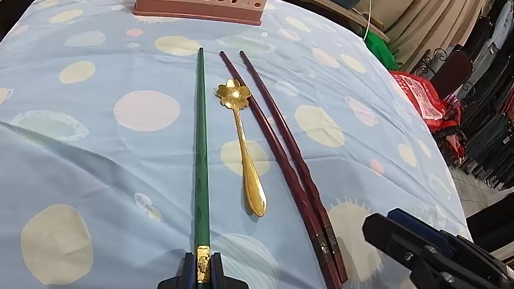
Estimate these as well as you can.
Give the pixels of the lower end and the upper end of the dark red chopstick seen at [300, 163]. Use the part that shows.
[344, 282] and [239, 51]
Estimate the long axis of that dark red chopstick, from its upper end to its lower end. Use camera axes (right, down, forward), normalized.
(0.31, 0.78, -0.54)
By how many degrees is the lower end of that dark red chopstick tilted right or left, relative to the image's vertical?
24° right
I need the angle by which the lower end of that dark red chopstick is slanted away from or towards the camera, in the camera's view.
33° towards
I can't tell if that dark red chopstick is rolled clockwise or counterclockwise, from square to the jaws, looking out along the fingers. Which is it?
counterclockwise
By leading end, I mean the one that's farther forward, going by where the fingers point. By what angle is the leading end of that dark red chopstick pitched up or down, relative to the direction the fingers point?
49° up
